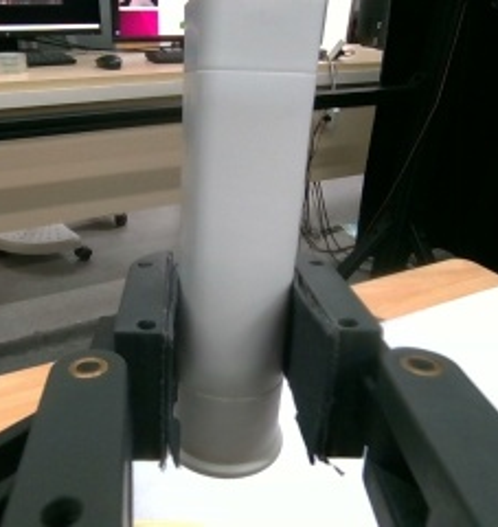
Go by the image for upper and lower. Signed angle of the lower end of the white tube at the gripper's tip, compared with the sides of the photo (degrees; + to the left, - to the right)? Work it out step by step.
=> Ends: lower (222, 476); upper (260, 0)
Result: 5
